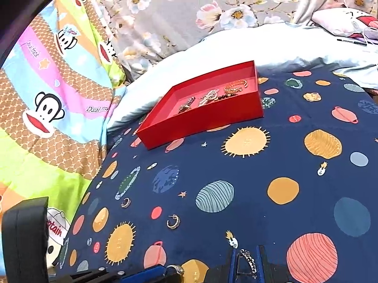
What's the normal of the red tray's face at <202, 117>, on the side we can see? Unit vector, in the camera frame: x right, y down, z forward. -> [-0.20, 0.62, -0.76]
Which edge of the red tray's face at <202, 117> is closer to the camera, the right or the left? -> right
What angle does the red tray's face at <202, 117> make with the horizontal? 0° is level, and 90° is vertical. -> 90 degrees
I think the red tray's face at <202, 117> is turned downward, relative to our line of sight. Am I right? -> yes
